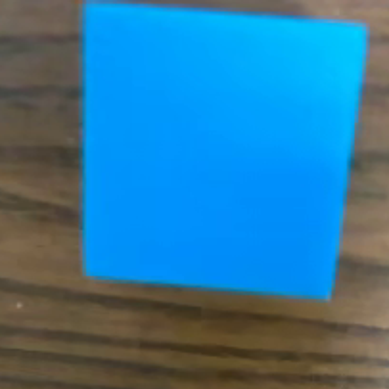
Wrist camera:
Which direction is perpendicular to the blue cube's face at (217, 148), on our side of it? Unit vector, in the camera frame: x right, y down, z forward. [-0.08, 0.07, -0.99]
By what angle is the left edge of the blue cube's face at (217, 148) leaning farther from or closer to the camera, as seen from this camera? 3 degrees farther
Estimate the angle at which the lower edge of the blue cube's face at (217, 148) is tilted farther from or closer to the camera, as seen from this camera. 0 degrees
